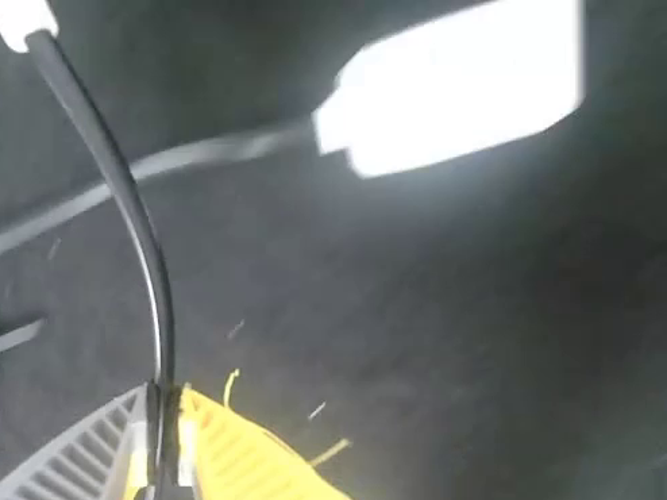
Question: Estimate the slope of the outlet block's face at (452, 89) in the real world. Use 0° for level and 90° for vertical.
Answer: 0°

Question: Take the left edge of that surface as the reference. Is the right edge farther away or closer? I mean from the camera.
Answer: farther away

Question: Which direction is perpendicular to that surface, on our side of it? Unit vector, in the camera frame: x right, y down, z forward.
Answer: x=0.09, y=0.23, z=-0.97

